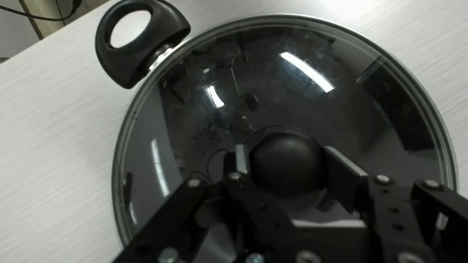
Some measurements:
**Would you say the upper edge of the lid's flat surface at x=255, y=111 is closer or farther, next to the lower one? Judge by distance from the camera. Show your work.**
Normal (right, down, forward): (-0.07, -0.16, -0.98)
Result: Farther

